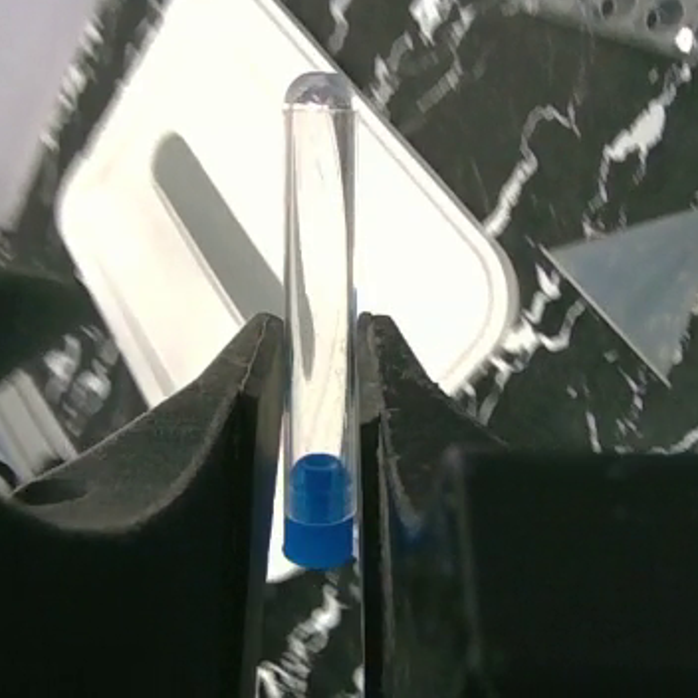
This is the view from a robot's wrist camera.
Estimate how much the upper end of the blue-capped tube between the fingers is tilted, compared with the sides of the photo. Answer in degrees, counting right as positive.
0
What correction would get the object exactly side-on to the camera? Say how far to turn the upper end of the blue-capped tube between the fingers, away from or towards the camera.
Turn it away from the camera by 18 degrees.
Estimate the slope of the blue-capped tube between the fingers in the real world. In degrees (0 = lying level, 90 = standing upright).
13 degrees.
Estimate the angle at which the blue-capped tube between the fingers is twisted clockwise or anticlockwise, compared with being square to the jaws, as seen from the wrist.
Clockwise by 1 degree.
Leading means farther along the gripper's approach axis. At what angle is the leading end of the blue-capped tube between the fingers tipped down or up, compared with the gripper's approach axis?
Up by 51 degrees.
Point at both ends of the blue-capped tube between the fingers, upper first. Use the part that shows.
x=322, y=74 and x=320, y=568
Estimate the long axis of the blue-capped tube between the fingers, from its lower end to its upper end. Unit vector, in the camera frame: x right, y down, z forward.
(0.01, -0.95, -0.32)
